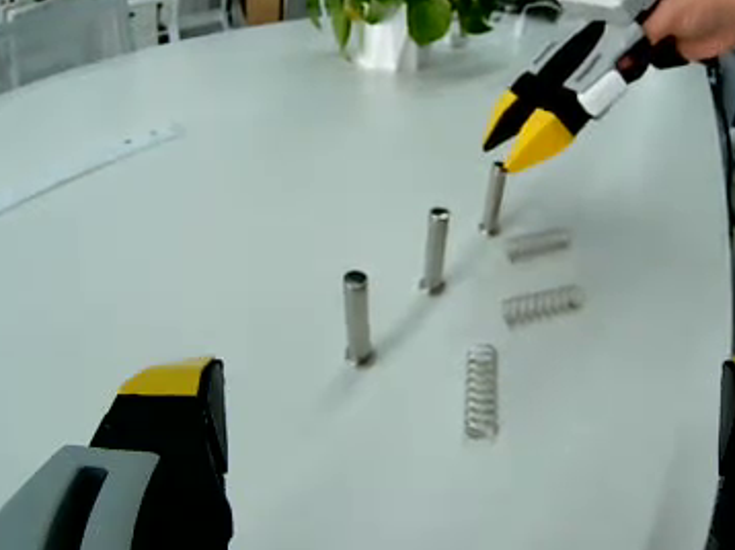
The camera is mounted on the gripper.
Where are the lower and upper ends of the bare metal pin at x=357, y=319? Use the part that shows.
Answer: x=361, y=366 and x=354, y=271
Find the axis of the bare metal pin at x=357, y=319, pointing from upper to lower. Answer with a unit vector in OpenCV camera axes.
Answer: [0.01, 0.76, 0.65]
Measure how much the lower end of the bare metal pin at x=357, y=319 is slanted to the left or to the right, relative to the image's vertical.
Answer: 4 degrees to the right
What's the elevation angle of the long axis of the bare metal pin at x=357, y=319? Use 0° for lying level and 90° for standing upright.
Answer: 89 degrees
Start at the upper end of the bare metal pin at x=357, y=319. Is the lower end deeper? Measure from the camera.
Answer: Yes
